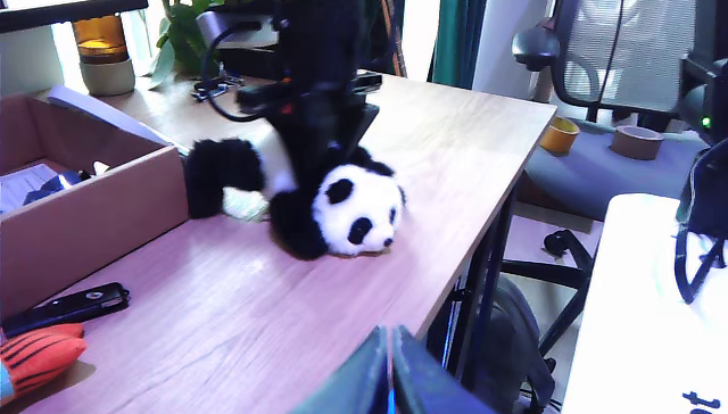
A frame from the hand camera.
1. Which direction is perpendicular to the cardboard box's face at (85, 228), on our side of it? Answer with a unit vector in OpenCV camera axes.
x=0.84, y=0.34, z=-0.42
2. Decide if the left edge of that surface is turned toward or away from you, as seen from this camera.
toward
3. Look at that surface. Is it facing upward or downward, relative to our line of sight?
down
